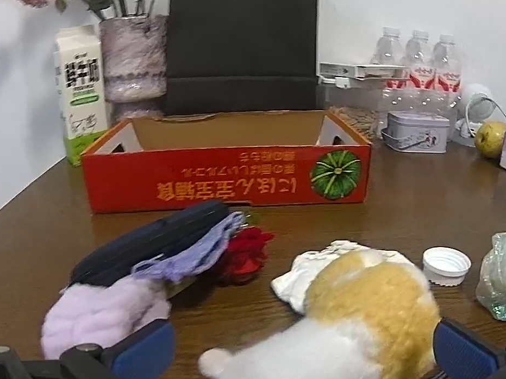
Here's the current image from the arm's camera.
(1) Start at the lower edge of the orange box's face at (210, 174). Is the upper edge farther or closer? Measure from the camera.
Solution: closer
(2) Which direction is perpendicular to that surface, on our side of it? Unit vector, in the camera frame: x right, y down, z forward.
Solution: x=0.05, y=0.38, z=-0.92
